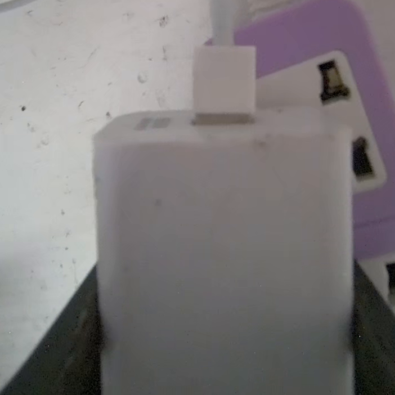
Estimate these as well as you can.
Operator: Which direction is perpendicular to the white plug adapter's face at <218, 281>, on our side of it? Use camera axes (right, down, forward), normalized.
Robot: x=-0.08, y=0.36, z=-0.93
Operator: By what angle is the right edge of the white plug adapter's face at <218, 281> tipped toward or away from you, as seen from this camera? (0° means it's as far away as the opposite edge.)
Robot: 2 deg toward.
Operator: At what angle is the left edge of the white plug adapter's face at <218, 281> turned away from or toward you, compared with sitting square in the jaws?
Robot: 1 deg away.
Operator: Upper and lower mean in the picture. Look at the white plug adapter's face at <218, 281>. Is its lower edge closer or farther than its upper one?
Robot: Farther.
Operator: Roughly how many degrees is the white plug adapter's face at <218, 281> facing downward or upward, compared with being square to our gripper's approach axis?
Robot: 25 deg up.
